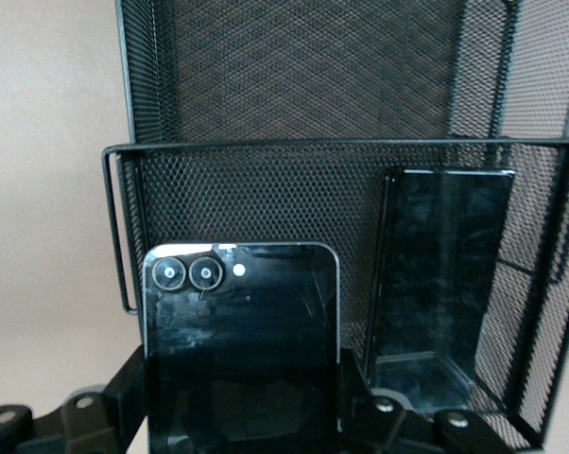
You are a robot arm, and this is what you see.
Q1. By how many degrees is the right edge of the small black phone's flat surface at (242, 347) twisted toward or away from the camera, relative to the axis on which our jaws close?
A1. away by 2 degrees

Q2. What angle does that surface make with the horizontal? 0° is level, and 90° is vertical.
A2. 14 degrees

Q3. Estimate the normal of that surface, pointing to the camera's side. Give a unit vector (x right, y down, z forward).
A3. [0.07, 0.04, -1.00]

